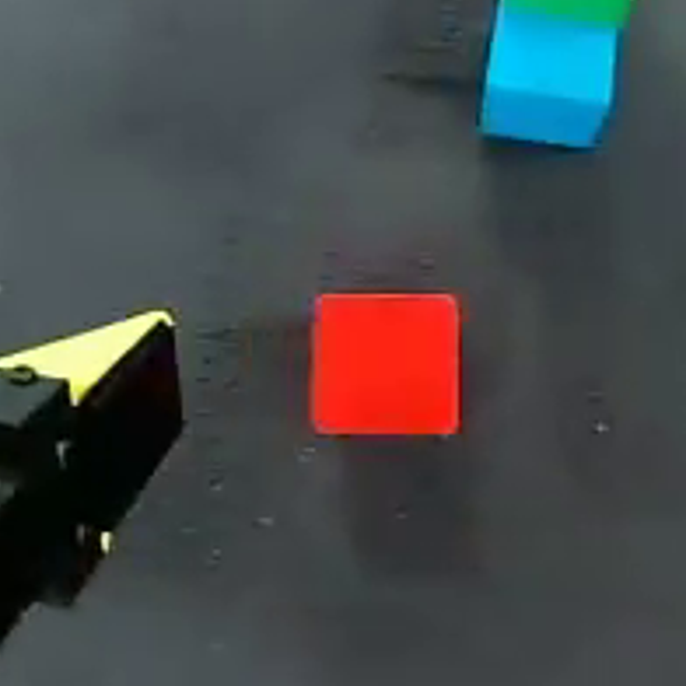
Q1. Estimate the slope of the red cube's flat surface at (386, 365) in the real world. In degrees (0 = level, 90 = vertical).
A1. 2°

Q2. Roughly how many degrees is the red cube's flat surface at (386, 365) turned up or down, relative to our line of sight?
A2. up by 5°

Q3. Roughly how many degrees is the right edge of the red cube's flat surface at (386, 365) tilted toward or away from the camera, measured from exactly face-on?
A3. toward by 5°

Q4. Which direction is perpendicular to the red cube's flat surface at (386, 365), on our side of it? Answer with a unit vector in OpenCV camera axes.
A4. [-0.13, -0.12, -0.98]

